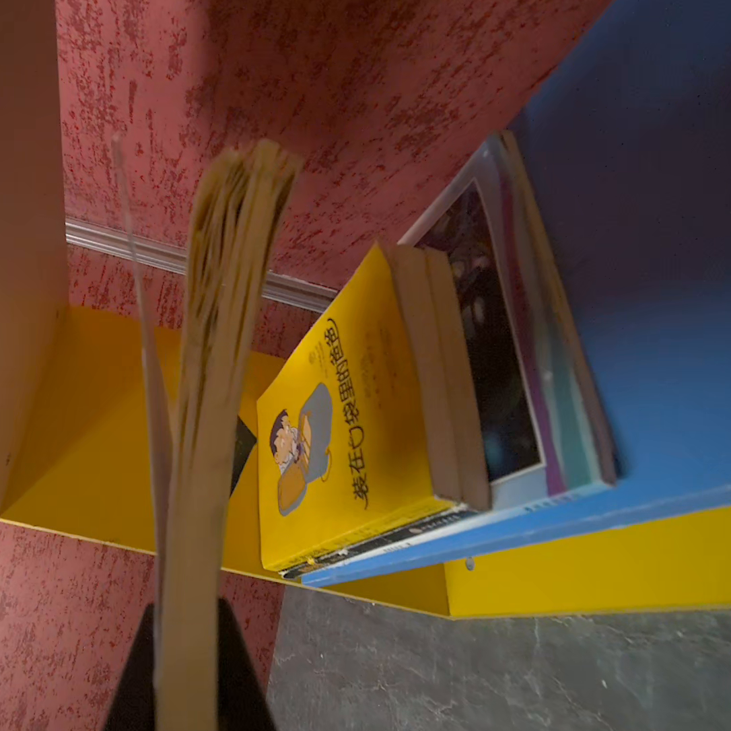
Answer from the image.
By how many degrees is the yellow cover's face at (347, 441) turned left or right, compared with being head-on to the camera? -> Left by 61 degrees
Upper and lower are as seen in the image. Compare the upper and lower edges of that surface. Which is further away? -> Upper
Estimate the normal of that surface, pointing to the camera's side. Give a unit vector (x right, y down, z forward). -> [-0.86, -0.17, -0.49]
